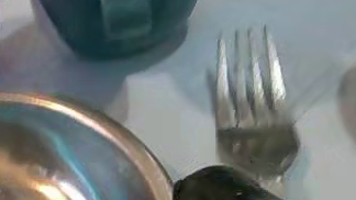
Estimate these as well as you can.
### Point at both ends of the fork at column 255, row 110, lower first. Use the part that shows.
column 260, row 191 and column 248, row 28

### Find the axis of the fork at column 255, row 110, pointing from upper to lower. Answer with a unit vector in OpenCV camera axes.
(-0.05, 0.61, -0.79)

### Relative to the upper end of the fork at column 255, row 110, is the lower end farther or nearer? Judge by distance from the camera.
nearer

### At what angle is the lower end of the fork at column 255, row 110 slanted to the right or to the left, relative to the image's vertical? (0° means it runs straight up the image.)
right by 4 degrees

